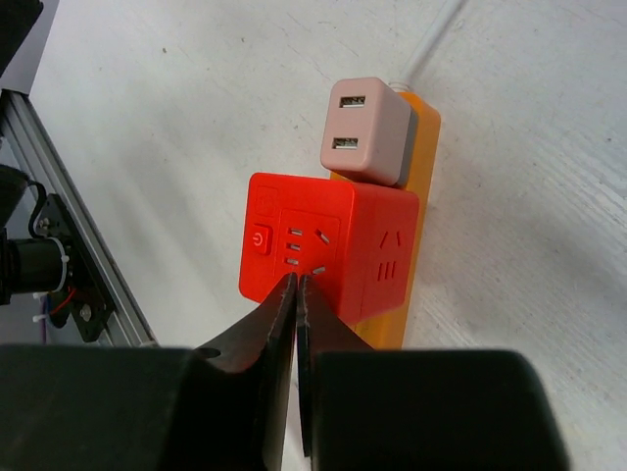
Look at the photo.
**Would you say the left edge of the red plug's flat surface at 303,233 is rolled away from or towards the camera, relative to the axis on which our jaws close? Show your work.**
Normal (right, down, forward): x=-0.56, y=0.00, z=-0.83
Line between the fingertips: x=1.00, y=0.01, z=0.00
Result: away

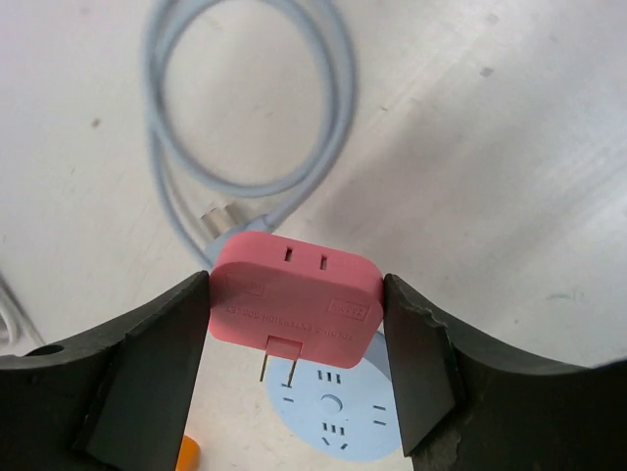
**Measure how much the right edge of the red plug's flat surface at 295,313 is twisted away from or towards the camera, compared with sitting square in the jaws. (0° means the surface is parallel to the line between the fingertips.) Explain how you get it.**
Normal (right, down, forward): x=-0.11, y=0.61, z=-0.79
Line between the fingertips: x=1.00, y=0.01, z=0.00
Result: towards by 6°

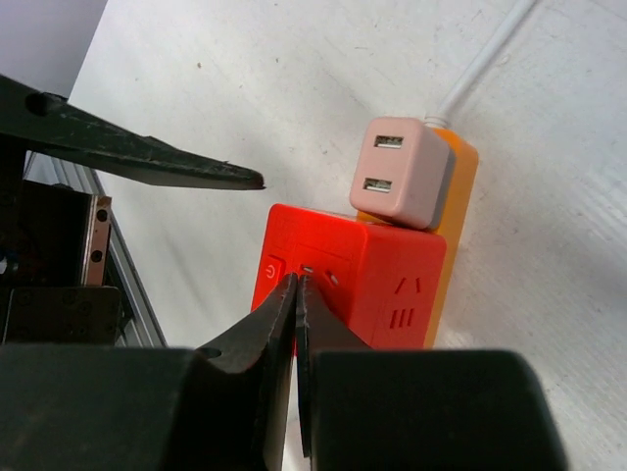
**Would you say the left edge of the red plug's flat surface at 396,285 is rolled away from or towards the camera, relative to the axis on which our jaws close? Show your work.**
Normal (right, down, forward): x=0.66, y=0.19, z=-0.73
Line between the fingertips: x=1.00, y=0.01, z=0.00
Result: towards

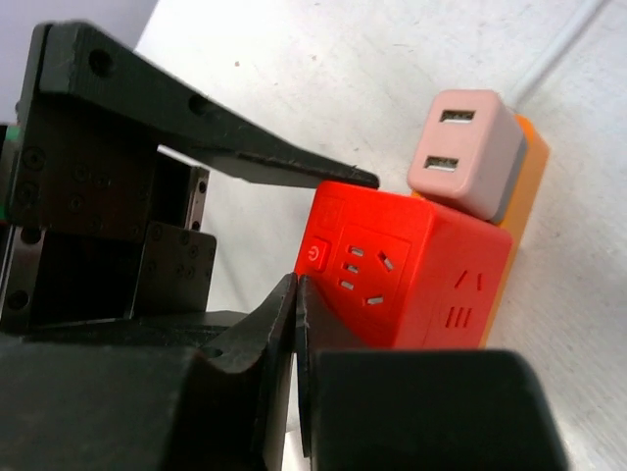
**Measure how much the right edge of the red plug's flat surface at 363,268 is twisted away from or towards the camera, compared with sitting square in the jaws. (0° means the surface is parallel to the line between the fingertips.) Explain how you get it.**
Normal (right, down, forward): x=-0.68, y=-0.16, z=-0.72
Line between the fingertips: x=1.00, y=0.01, z=0.00
Result: towards by 43°

